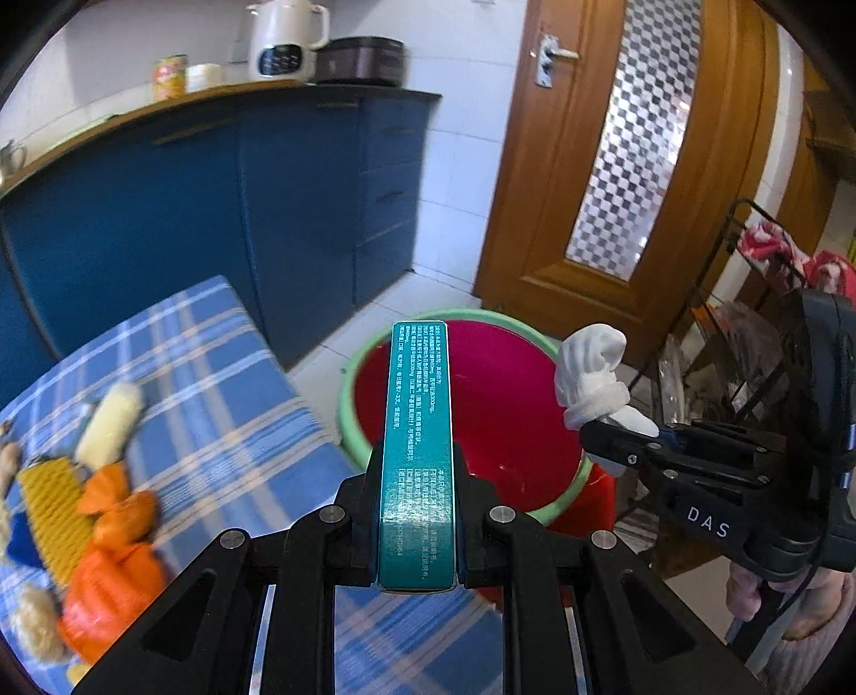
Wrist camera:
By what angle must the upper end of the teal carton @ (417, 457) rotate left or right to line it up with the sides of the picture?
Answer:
Turn it left by 1 deg.
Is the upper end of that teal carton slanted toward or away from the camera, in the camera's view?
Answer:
Away from the camera.
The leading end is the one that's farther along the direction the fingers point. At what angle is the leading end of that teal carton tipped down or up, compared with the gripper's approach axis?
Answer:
Up by 34 deg.
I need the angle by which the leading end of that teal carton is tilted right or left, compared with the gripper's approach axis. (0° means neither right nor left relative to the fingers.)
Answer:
Right by 1 deg.
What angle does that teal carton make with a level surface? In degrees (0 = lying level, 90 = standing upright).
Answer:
4 deg.
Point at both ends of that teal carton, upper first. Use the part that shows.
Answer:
(420, 320) and (415, 592)
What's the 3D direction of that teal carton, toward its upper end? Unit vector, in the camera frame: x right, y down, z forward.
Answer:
[0.00, -0.73, 0.69]
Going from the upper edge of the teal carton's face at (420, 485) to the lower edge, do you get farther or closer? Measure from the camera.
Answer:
Closer.
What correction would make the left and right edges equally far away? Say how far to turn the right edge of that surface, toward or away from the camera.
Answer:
Turn it toward the camera by 1 deg.
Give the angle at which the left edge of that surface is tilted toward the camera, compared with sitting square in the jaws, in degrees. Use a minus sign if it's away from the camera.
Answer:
1
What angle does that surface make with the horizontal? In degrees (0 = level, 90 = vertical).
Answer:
6 deg.
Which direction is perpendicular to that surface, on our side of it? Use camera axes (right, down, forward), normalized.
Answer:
[0.04, -0.69, -0.72]
